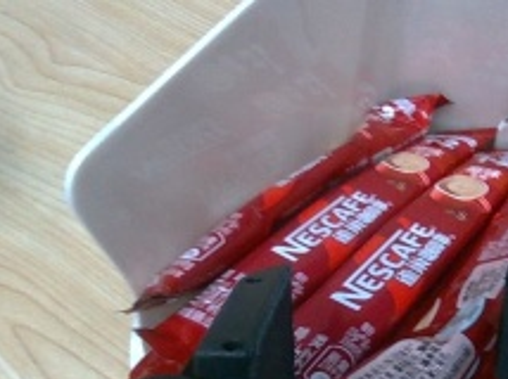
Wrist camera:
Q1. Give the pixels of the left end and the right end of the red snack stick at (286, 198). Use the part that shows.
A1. (134, 309) and (438, 88)

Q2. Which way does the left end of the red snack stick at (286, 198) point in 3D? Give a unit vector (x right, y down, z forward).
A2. (-0.66, 0.44, -0.61)

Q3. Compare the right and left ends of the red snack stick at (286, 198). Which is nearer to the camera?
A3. left

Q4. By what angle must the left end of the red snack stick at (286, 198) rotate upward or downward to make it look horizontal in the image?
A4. turn it 36° up

